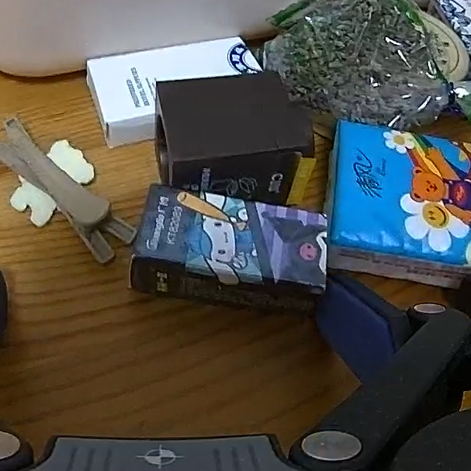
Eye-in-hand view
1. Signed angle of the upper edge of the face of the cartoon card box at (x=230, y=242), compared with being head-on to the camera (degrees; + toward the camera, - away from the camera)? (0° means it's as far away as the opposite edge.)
-30
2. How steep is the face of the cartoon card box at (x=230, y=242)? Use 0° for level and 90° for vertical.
2°
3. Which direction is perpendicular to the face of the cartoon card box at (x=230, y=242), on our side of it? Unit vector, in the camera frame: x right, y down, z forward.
(0.10, -0.51, -0.85)
